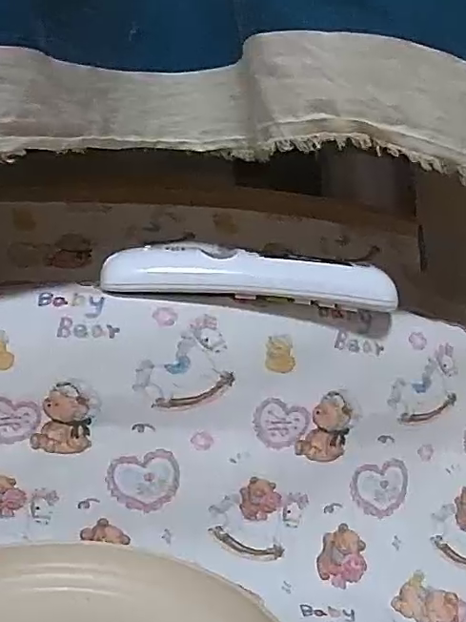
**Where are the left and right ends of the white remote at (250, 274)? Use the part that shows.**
(99, 266) and (398, 297)

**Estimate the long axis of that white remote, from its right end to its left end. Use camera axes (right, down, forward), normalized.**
[-1.00, -0.06, -0.06]

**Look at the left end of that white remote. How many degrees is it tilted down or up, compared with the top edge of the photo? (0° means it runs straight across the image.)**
6° up

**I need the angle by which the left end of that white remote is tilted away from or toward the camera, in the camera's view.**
5° toward

